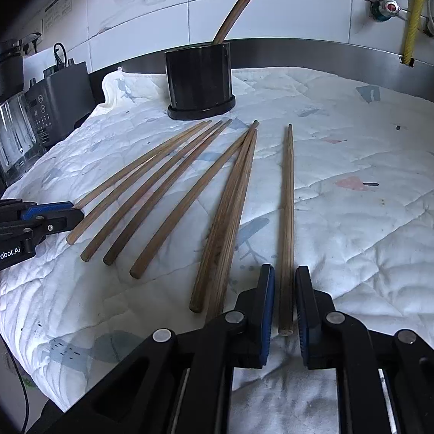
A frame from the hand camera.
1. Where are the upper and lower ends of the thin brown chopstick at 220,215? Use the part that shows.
256,121 and 192,311
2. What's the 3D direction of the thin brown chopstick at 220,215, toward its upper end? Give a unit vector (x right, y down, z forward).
(0.25, -0.70, 0.67)
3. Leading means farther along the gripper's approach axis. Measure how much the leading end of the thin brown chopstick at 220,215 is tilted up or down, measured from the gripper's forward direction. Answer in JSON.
{"direction": "up", "degrees": 28}
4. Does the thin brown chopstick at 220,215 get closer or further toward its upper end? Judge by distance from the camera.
Further.
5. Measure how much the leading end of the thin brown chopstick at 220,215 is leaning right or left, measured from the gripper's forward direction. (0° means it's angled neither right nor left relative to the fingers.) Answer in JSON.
{"direction": "right", "degrees": 3}
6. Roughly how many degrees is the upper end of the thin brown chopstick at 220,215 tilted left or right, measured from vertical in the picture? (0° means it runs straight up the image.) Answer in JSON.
{"direction": "right", "degrees": 18}
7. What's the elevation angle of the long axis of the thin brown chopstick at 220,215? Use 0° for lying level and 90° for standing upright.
0 degrees.
